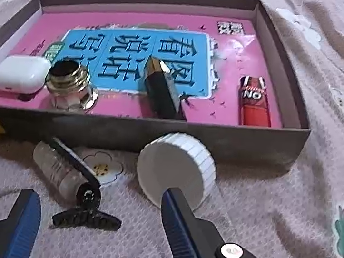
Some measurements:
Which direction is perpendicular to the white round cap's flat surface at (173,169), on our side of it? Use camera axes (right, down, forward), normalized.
x=-0.50, y=0.29, z=-0.82
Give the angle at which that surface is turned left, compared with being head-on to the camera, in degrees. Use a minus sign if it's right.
33
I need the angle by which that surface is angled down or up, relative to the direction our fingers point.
7° down.
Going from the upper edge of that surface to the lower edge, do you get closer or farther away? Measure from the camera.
Farther away.
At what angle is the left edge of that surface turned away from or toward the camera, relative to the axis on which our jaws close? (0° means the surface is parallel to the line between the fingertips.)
43° away from the camera.
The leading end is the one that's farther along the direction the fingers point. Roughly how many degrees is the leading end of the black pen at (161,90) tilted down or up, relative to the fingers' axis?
33° up.
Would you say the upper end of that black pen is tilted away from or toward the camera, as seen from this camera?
Away from the camera.
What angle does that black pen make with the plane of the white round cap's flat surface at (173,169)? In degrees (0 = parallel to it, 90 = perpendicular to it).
38°.
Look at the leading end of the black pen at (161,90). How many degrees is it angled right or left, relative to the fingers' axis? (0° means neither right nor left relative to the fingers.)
4° left.
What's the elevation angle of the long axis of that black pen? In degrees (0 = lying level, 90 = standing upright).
1°.
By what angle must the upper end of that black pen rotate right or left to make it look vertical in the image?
Turn it 16° right.
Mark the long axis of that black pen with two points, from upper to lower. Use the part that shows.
(151,56) and (171,123)
